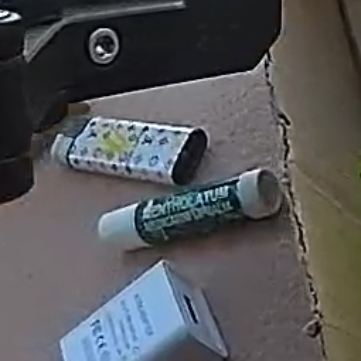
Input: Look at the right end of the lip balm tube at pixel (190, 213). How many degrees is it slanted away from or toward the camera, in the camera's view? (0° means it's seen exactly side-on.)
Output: Toward by 36°.
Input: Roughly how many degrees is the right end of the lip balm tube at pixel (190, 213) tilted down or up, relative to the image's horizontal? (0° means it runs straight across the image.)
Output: Up by 16°.
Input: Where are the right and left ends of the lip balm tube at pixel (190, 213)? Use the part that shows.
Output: (281, 188) and (100, 239)
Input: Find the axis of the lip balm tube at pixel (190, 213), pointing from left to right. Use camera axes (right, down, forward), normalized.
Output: [0.78, -0.24, -0.57]
